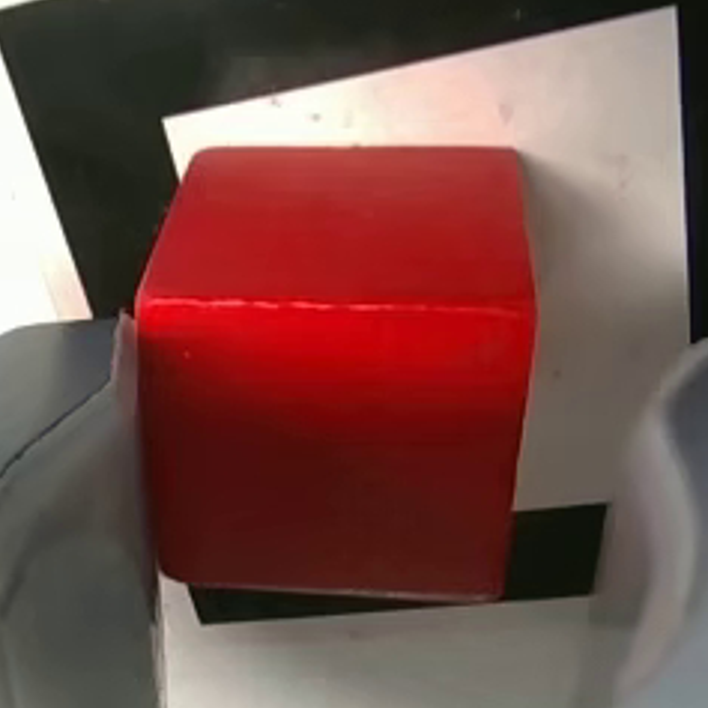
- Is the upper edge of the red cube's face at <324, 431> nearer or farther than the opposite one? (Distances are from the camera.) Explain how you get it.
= Normal (right, down, forward): x=-0.07, y=0.42, z=-0.91
Result: Nearer
